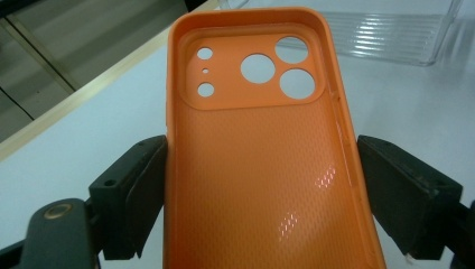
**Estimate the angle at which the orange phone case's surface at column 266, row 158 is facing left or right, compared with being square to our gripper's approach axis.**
0°.

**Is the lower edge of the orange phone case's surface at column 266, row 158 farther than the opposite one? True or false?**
False.

